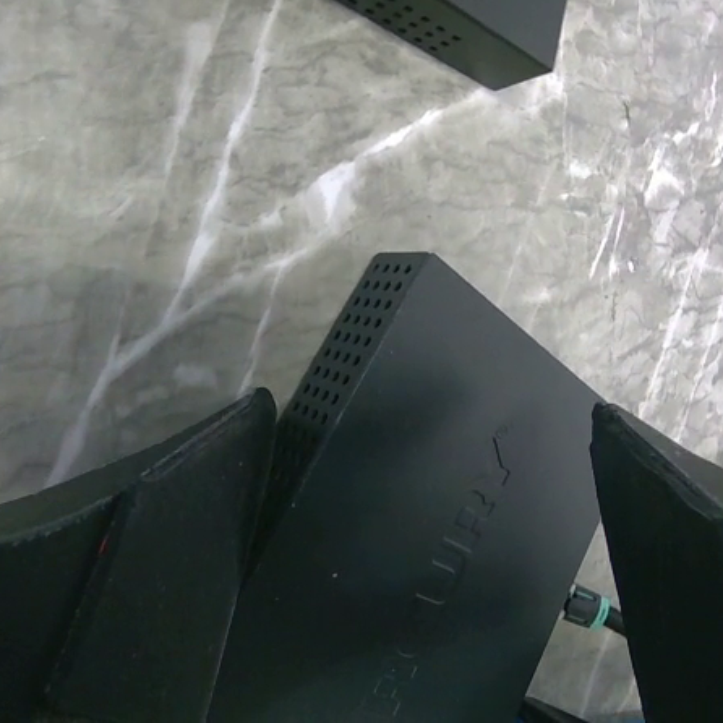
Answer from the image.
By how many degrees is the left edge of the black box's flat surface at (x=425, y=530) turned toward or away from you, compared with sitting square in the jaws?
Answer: 38° toward.
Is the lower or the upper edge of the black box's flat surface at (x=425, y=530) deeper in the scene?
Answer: Lower.
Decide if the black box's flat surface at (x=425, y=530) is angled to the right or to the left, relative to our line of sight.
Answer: Right.
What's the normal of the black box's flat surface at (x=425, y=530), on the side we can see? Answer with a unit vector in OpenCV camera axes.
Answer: x=0.48, y=0.13, z=-0.87
